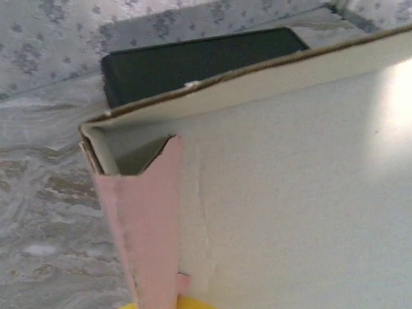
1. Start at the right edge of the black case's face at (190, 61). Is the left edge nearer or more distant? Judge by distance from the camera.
nearer
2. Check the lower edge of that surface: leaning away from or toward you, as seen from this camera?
toward
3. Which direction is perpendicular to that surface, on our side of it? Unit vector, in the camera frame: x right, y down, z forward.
(0.15, -0.65, -0.75)
